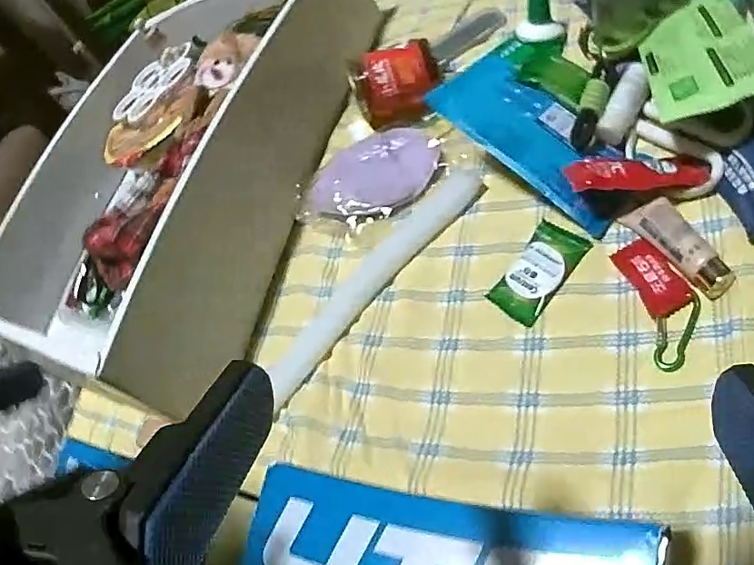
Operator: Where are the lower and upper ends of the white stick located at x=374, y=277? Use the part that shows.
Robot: x=265, y=397 and x=485, y=158
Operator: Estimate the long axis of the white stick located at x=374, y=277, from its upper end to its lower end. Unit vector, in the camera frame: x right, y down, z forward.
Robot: [-0.68, 0.73, -0.02]
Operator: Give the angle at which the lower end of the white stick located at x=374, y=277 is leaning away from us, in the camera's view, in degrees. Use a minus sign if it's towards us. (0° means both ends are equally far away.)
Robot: -1
